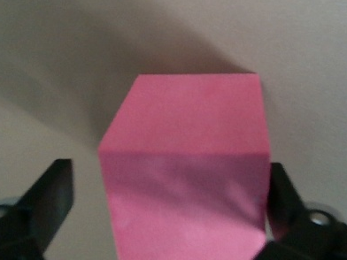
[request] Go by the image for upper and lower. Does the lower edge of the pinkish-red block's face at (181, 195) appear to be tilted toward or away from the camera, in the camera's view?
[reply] Away.
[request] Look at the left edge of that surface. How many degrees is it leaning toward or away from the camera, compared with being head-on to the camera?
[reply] 7 deg away.
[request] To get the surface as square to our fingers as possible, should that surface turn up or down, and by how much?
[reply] Turn it 17 deg up.
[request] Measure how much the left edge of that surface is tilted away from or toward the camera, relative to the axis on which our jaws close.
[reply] 4 deg away.
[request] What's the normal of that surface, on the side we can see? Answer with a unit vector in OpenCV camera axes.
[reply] x=-0.11, y=0.57, z=-0.82
